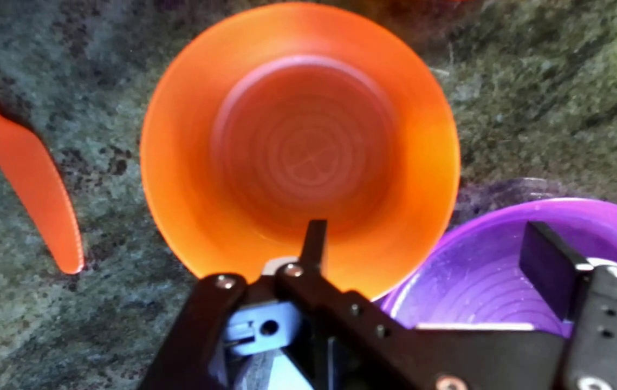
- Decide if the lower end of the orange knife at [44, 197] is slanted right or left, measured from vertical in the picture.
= Right
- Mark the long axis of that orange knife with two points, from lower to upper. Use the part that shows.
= [79, 271] and [4, 115]
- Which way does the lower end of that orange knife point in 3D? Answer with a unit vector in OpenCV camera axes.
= x=0.27, y=0.93, z=0.23
